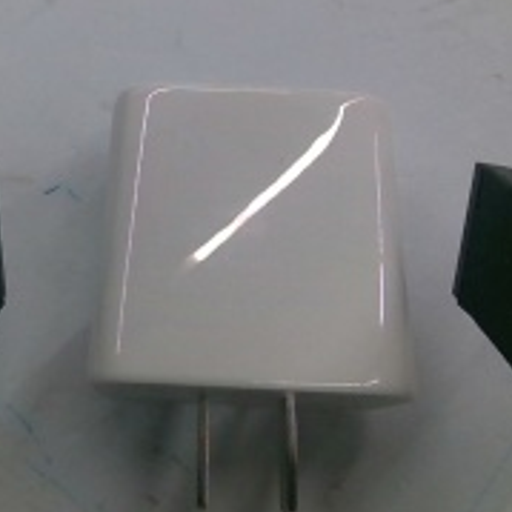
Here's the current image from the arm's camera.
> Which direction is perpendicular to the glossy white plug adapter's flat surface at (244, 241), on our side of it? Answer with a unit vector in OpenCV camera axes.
[0.11, -0.29, -0.95]
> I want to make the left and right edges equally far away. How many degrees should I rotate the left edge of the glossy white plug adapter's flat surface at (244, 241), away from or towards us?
Turn it away from us by 5°
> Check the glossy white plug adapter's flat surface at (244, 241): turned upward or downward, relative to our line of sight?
Upward
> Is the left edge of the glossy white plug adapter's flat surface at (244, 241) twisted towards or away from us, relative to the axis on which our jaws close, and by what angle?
Away from us by 1°
